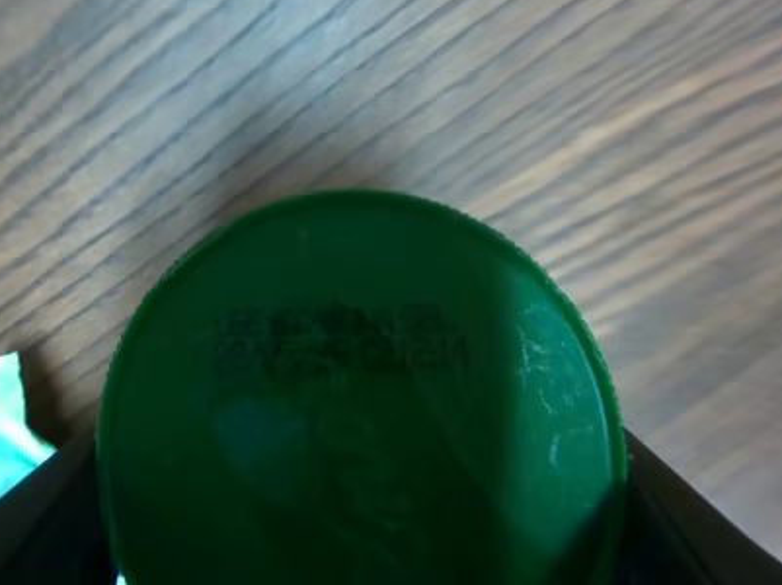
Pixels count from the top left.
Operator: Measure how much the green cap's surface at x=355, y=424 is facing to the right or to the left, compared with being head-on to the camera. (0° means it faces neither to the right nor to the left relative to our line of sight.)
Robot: Right by 3 deg
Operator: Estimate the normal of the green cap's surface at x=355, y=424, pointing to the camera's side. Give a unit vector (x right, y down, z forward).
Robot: [0.10, -0.12, -0.99]
